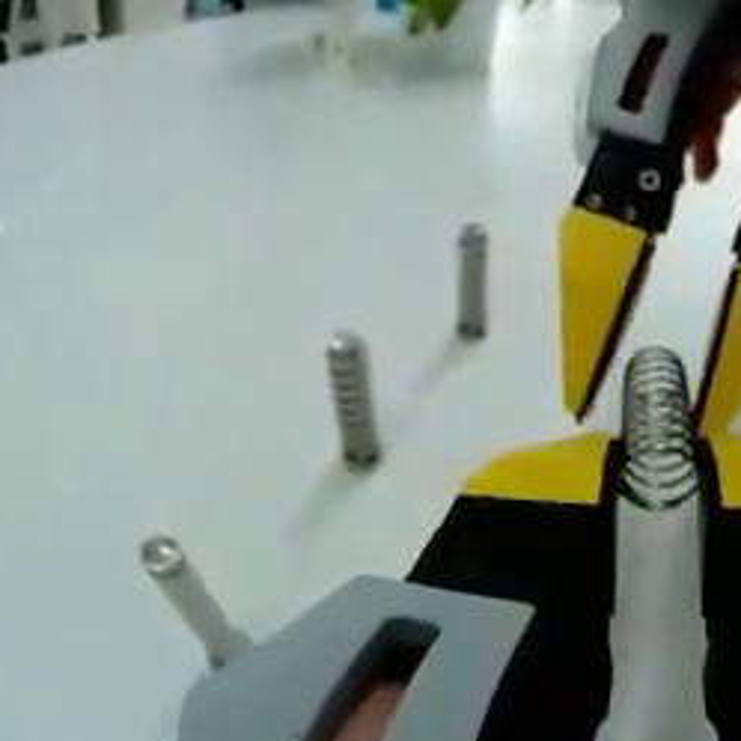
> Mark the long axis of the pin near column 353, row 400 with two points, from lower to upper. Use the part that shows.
column 364, row 468 and column 344, row 331
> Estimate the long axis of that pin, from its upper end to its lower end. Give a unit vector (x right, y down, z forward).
[0.06, 0.79, 0.61]
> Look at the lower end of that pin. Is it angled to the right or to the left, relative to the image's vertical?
To the right.
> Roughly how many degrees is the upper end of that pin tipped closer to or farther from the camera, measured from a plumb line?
1 deg farther from the camera.
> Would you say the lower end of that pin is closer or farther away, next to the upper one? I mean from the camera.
Farther away.
